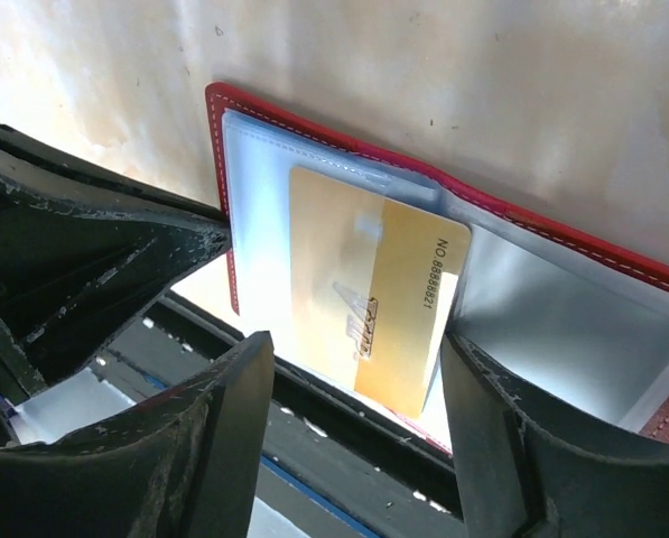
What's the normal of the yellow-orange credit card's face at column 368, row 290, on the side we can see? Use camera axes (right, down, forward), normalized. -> [-0.54, 0.49, -0.68]
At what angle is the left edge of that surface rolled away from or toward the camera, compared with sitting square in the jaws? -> 30 degrees away.
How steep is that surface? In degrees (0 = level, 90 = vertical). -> 4 degrees.
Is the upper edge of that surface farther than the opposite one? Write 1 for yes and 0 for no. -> 0
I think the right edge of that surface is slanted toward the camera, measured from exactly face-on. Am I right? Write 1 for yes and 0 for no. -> 1
